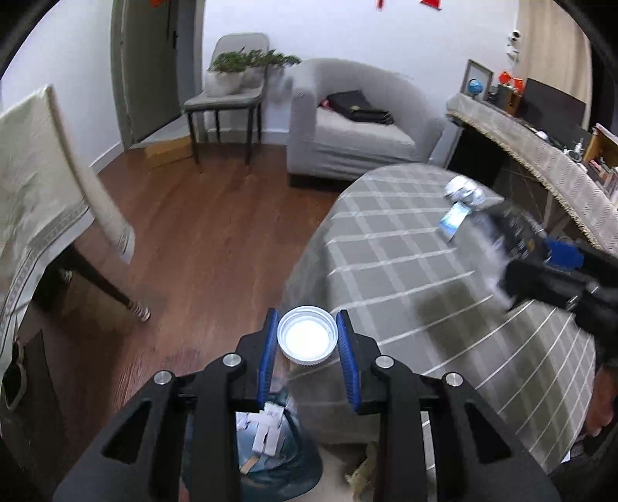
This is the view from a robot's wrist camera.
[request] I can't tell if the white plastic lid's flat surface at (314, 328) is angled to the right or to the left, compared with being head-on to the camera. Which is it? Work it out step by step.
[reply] Normal (right, down, forward): (0.15, -0.63, -0.76)
Result: right
